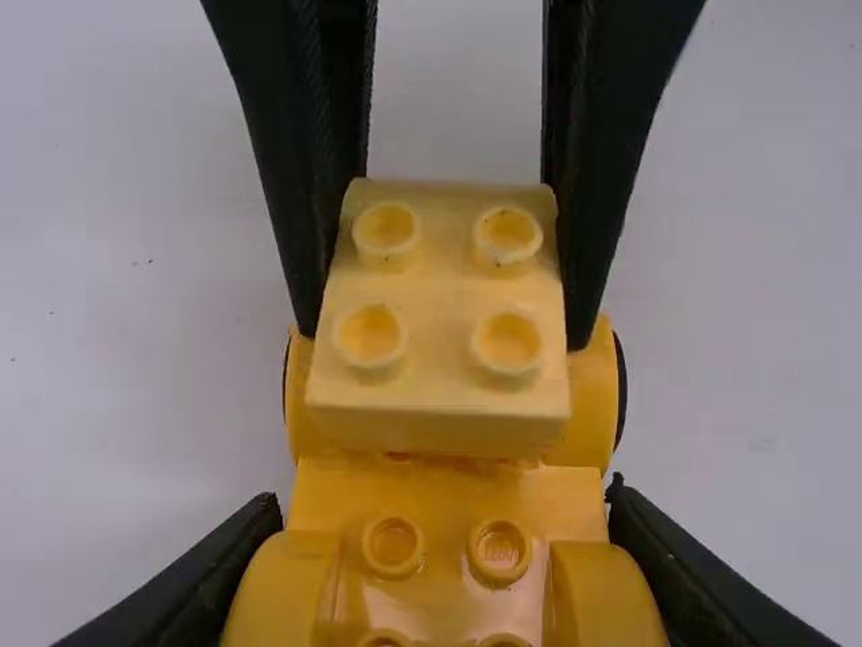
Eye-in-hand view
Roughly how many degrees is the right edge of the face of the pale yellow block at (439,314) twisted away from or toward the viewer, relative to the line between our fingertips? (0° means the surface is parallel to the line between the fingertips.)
Away by 1°
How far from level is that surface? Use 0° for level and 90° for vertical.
3°
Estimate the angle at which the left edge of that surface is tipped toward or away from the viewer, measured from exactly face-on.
0°
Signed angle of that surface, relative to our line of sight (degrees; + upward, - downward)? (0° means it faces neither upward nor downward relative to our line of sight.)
33
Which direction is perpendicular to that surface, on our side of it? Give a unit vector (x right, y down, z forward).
x=-0.02, y=-0.53, z=-0.85
